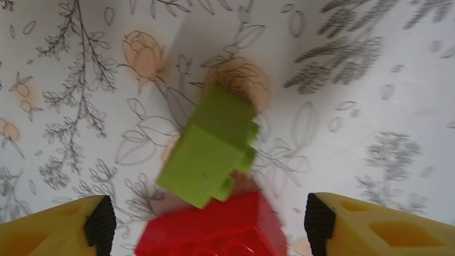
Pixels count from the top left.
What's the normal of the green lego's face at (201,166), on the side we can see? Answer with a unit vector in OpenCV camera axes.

x=-0.16, y=0.50, z=-0.85

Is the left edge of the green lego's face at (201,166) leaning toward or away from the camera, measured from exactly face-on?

Away

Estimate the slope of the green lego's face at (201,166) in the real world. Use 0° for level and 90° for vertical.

2 deg

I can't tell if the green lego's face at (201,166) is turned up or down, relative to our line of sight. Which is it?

Down

